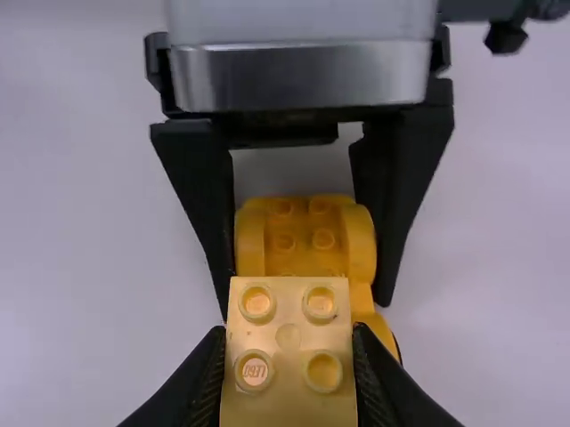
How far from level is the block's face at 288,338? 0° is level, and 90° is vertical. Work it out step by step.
Normal (right, down, forward): (-0.07, -0.47, -0.88)
Up: (0.02, -0.47, -0.88)
Result: 5°
